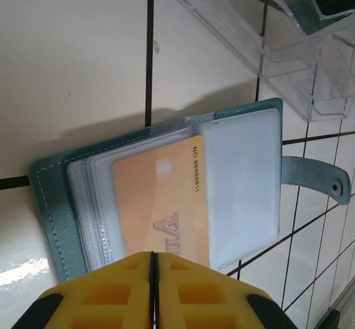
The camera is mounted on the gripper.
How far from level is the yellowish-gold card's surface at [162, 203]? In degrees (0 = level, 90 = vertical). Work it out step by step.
Normal (right, down, forward): x=0.69, y=0.18, z=-0.70
Up: x=0.71, y=0.18, z=-0.69
Result: 1 degree.

